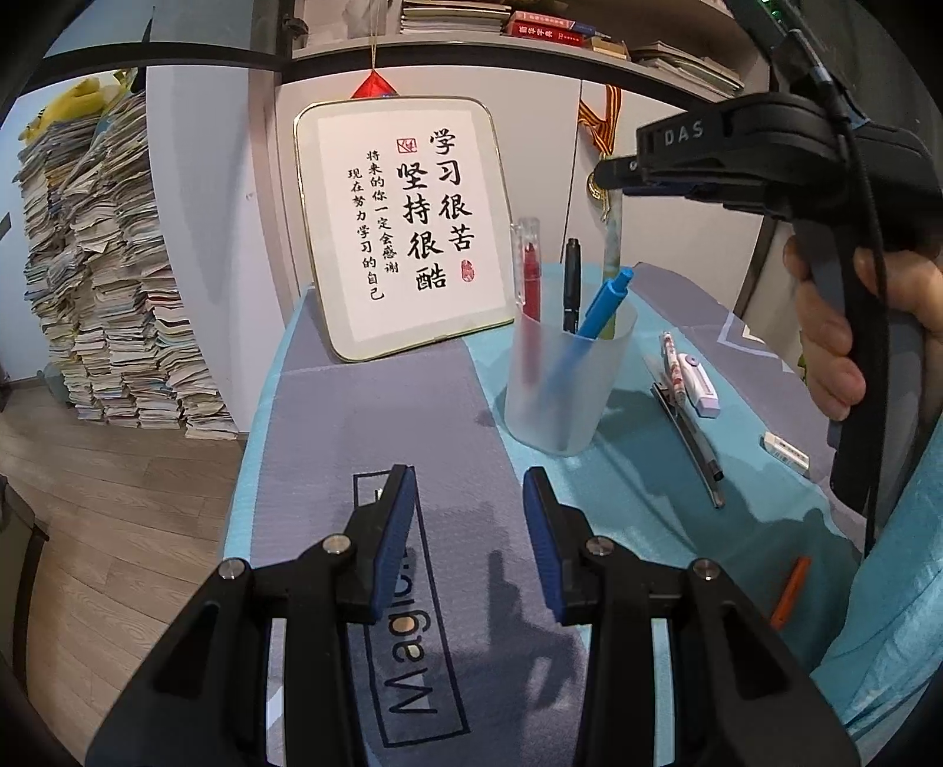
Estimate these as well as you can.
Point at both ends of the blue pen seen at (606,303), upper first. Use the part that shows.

(629,267) and (583,338)

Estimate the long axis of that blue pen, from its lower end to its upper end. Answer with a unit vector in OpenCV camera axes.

x=0.18, y=-0.51, z=-0.84

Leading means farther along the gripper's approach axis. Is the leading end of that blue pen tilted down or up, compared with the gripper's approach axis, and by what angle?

46° down

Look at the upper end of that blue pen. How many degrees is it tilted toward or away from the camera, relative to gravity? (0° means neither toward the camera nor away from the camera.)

13° toward

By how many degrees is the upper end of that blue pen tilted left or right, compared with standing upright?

16° right

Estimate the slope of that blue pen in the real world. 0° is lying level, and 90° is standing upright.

70°

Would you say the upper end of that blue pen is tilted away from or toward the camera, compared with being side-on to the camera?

toward

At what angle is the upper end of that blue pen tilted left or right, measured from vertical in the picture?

33° right

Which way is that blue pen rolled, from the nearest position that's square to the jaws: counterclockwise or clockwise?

clockwise

